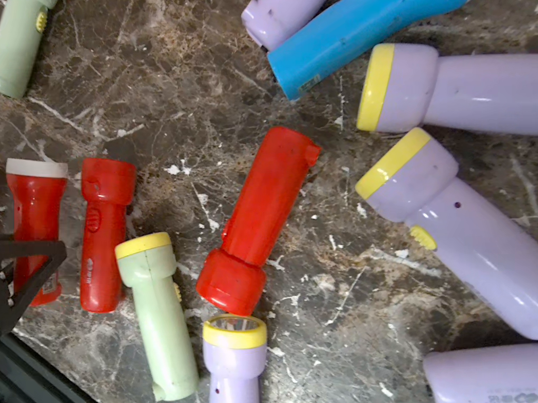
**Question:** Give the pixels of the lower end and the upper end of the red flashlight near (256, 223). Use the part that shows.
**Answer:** (219, 307) and (296, 132)

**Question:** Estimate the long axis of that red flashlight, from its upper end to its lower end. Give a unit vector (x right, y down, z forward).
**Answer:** (-0.41, 0.91, -0.09)

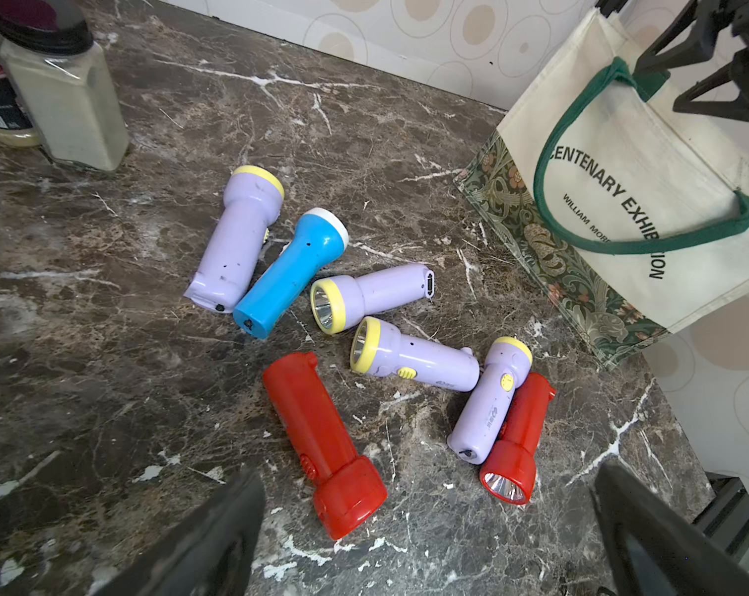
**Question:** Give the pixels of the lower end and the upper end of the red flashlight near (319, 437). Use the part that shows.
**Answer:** (361, 523) and (281, 357)

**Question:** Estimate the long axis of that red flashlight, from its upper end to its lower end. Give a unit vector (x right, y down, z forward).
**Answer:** (0.49, 0.81, -0.32)

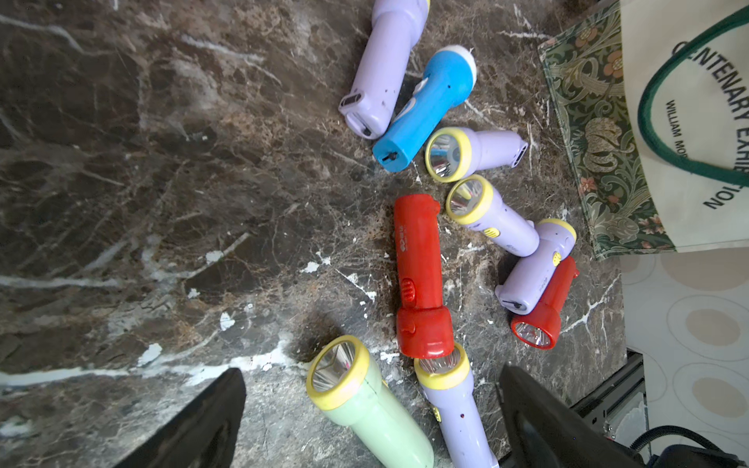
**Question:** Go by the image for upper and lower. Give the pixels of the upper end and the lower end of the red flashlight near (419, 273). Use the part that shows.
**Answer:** (413, 194) and (426, 358)

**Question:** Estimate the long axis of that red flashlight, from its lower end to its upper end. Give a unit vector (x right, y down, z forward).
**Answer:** (-0.06, -0.99, 0.12)

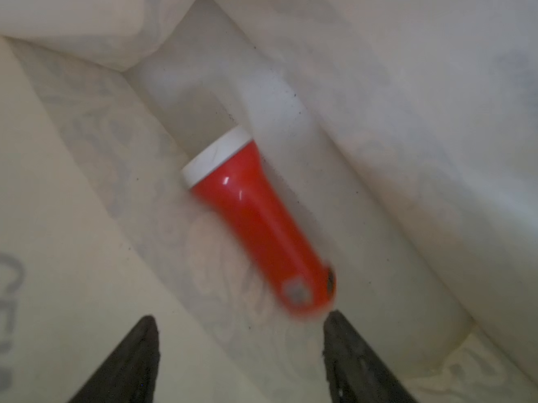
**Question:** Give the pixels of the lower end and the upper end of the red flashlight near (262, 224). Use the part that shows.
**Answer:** (323, 313) and (207, 146)

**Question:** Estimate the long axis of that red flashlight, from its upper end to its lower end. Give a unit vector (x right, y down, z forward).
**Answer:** (0.56, 0.78, 0.28)

